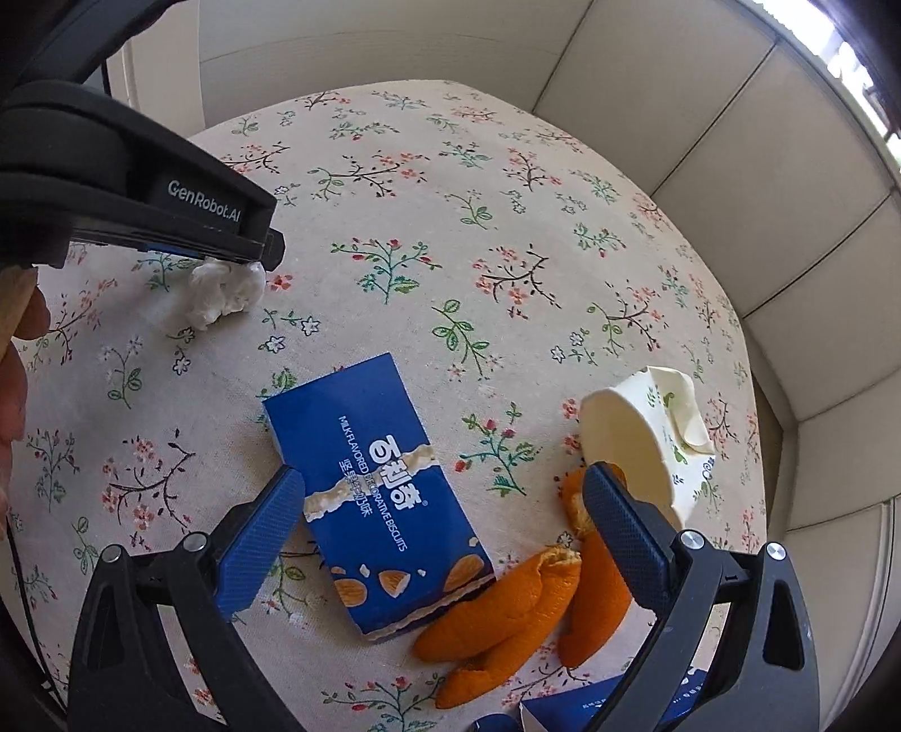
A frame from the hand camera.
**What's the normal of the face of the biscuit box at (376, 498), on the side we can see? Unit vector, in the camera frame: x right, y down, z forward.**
(0.28, -0.39, -0.88)

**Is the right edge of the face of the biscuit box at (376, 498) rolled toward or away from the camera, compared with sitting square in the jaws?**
Away.

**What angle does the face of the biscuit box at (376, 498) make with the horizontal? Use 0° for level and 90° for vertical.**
0 degrees.

